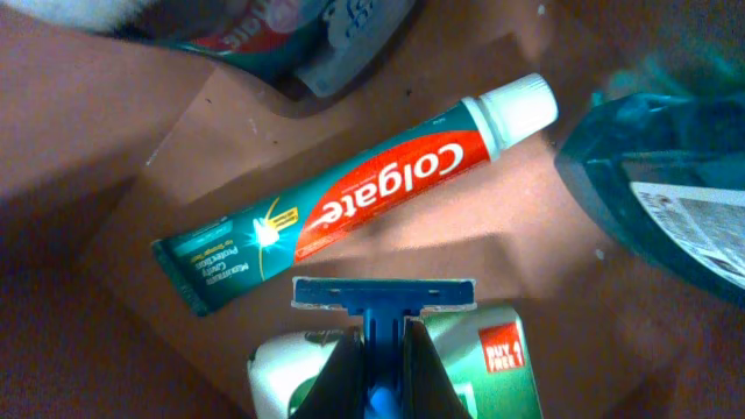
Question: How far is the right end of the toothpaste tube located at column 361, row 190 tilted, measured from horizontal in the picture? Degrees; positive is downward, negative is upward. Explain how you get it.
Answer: Ends: right column 550, row 91; left column 173, row 288
Result: -28

